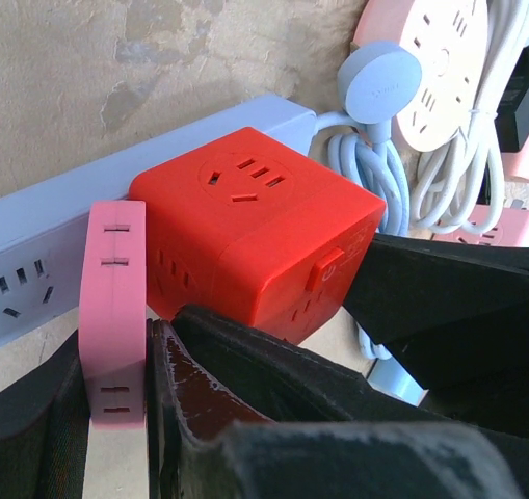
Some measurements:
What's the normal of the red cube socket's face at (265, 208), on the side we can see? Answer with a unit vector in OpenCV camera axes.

x=0.17, y=-0.69, z=-0.70

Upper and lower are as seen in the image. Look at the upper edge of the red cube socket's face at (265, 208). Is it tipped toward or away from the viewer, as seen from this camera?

Away from the viewer

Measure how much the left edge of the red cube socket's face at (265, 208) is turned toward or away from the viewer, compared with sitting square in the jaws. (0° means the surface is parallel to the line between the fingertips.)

Away from the viewer by 2°

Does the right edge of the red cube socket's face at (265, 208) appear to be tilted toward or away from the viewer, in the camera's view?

Away from the viewer

